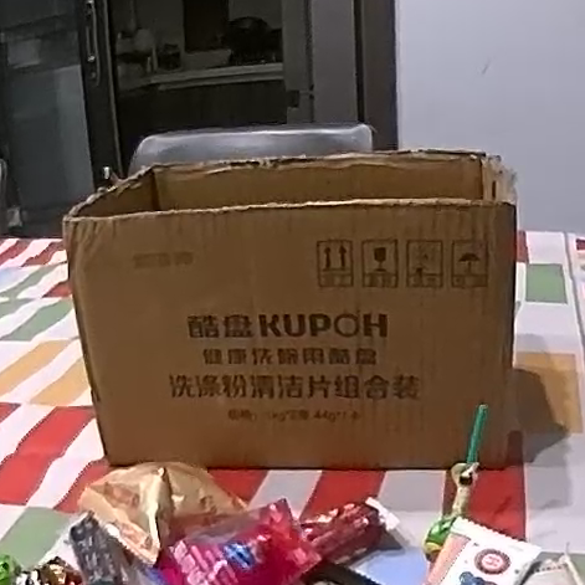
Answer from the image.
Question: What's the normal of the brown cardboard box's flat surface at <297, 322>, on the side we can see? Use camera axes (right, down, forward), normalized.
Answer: [-0.18, 0.36, -0.92]

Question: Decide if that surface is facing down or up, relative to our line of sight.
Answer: down

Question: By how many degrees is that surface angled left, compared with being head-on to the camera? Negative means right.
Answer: 11

